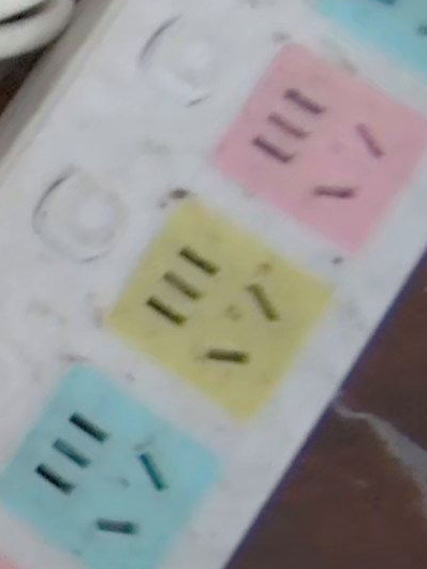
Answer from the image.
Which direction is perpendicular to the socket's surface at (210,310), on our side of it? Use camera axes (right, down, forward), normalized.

[0.67, -0.29, -0.68]

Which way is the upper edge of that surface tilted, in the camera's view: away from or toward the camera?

Away from the camera

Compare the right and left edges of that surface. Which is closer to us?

The left edge

